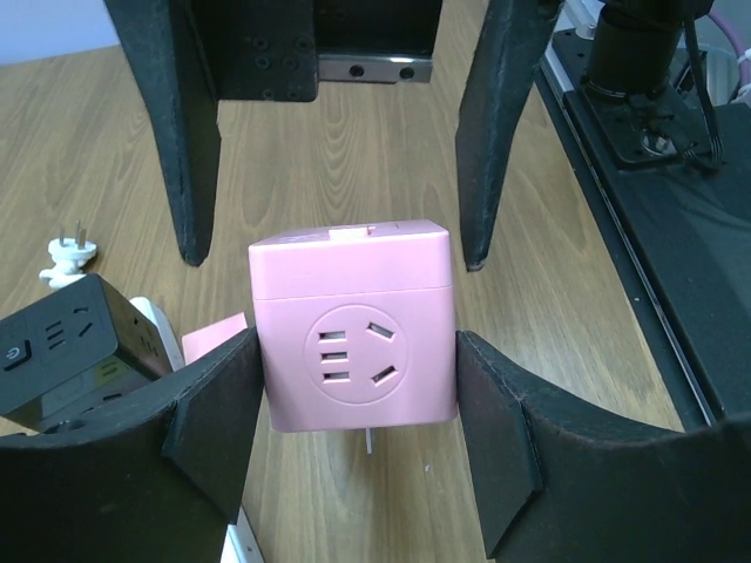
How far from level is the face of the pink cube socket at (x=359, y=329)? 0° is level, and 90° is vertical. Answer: 46 degrees
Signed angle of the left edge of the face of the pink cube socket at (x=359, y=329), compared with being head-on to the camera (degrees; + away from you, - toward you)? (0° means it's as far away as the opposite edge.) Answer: 3
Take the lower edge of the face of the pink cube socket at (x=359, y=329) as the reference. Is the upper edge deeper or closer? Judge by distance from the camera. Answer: closer
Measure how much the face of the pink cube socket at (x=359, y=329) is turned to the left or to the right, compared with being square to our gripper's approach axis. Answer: 0 degrees
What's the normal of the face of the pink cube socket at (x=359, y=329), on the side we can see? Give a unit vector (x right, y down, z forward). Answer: (-0.01, 0.18, -0.98)
